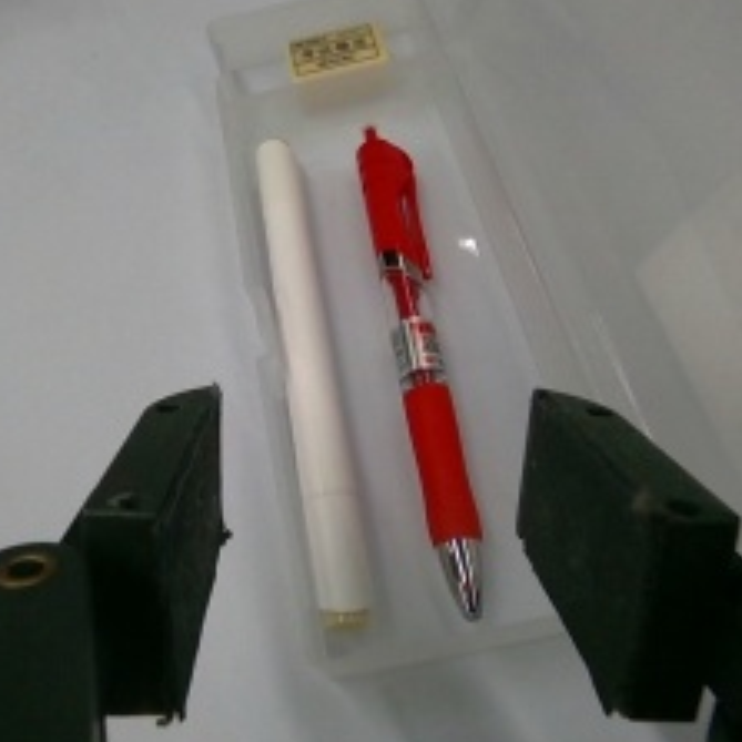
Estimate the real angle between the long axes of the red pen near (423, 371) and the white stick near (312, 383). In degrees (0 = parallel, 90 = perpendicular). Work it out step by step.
Ends: lower (468, 618); upper (377, 125)
Axis, upper to lower (right, down, forward): x=0.12, y=0.85, z=-0.51
Other ends: upper (272, 140); lower (351, 625)
Other axis, lower to upper: x=-0.18, y=-0.84, z=0.51
Result: 3°
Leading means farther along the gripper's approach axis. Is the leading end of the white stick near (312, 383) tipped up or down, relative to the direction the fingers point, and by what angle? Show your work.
Ends: upper (272, 140); lower (351, 625)
Axis, lower to upper (right, down, forward): x=-0.18, y=-0.84, z=0.51
Fingers: x=-0.10, y=-0.27, z=0.96
Result: Up by 43°
